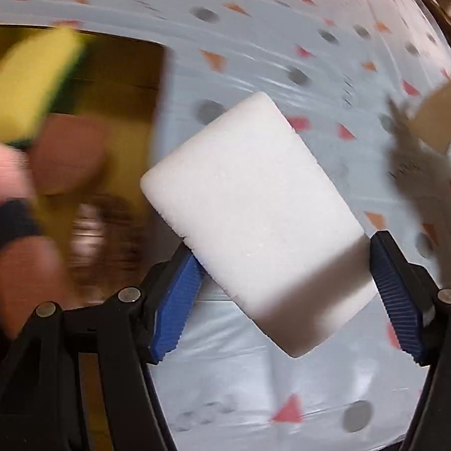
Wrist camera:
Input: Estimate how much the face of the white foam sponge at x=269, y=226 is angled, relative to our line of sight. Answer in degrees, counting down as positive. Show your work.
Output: Normal (right, down, forward): [0.07, 0.14, -0.99]
Result: 9
